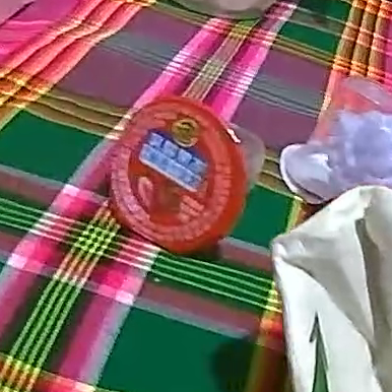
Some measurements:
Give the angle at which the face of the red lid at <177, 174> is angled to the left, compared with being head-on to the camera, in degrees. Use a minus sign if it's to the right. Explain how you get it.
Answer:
Normal (right, down, forward): [-0.49, 0.15, -0.86]
Result: 31
